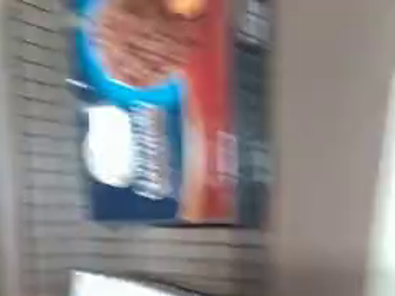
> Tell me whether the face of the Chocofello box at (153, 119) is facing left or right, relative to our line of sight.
left
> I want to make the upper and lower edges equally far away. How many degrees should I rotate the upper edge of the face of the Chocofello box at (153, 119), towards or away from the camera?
turn it towards the camera by 4 deg
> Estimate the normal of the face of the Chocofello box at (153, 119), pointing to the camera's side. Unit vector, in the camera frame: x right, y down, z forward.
(-0.58, -0.03, -0.82)
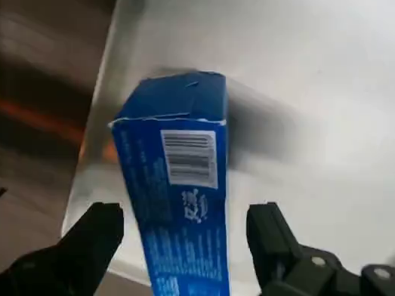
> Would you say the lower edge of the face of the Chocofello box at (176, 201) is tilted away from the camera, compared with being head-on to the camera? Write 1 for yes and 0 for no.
1
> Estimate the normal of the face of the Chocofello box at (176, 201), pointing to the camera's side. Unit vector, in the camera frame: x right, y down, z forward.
(-0.13, 0.56, -0.82)
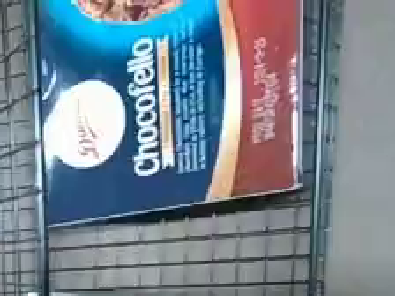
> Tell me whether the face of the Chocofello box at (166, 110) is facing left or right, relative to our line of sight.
left
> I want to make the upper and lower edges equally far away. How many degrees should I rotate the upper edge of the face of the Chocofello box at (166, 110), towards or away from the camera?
turn it towards the camera by 3 deg
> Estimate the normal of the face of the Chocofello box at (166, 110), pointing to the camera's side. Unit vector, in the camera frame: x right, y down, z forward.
(-0.32, -0.02, -0.95)
